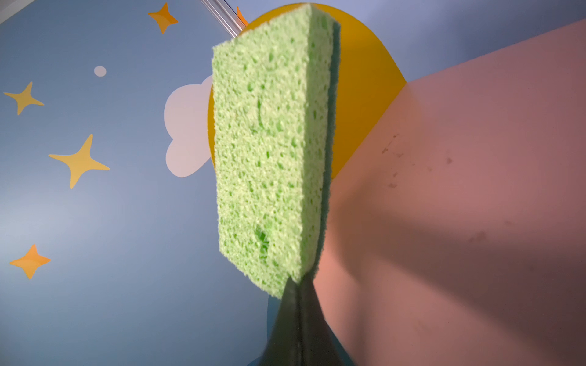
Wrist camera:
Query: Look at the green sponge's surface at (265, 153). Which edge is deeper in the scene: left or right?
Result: left
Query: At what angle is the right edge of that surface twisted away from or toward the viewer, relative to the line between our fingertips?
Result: toward by 42°
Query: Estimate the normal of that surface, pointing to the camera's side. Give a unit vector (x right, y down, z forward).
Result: [-0.67, 0.18, -0.72]
